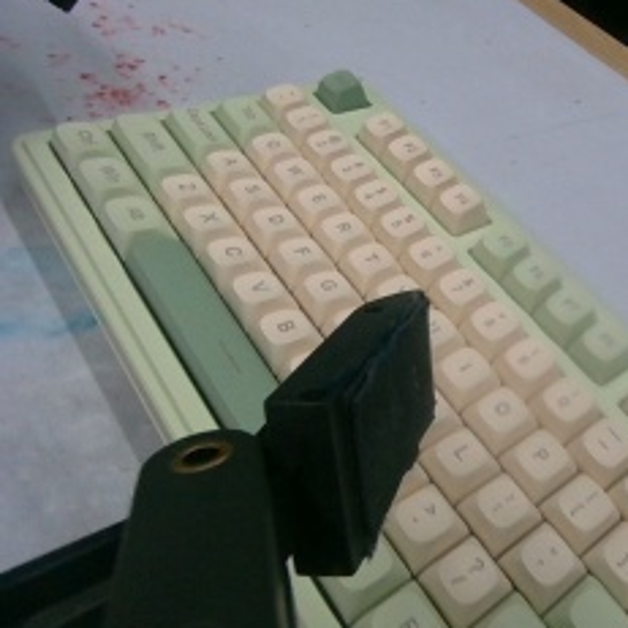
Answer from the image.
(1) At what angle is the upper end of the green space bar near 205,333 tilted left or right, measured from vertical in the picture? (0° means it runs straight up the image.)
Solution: 31 degrees left
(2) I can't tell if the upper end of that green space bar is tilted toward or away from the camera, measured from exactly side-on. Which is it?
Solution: Away from the camera
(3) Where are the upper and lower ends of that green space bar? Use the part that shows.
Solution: 145,232 and 261,426
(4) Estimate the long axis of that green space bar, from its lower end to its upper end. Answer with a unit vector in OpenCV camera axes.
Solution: x=-0.44, y=-0.66, z=0.62
